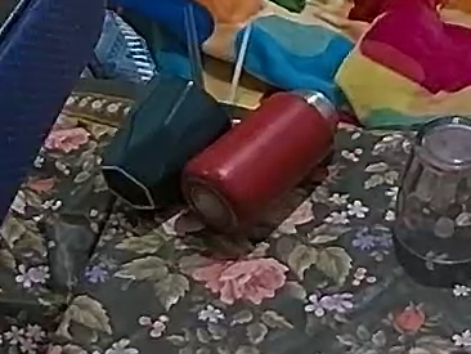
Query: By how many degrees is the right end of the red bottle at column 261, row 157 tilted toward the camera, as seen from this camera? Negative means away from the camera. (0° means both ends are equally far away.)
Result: -32
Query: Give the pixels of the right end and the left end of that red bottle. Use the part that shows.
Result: column 325, row 97 and column 196, row 215
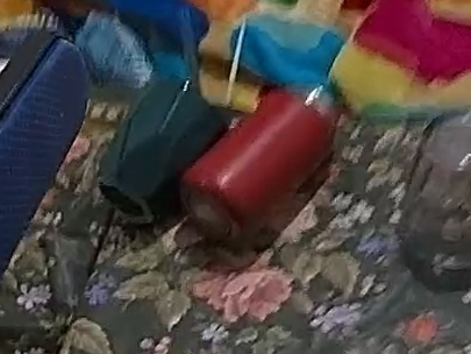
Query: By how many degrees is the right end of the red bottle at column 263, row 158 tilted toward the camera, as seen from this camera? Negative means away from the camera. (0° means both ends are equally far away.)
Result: -33
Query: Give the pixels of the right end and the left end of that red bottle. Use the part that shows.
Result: column 330, row 90 and column 195, row 224
